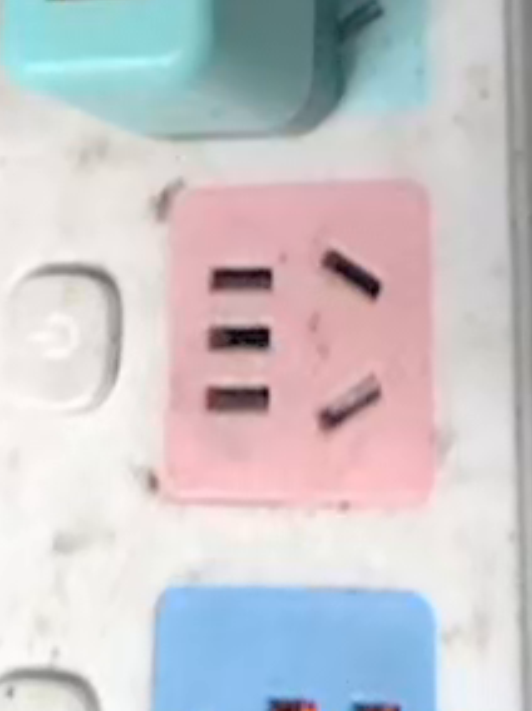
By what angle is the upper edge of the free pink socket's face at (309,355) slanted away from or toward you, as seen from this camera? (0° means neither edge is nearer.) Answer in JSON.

{"direction": "none", "degrees": 0}

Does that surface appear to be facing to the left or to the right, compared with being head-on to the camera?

left

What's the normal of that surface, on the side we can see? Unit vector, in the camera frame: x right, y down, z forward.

(-0.33, -0.01, -0.94)

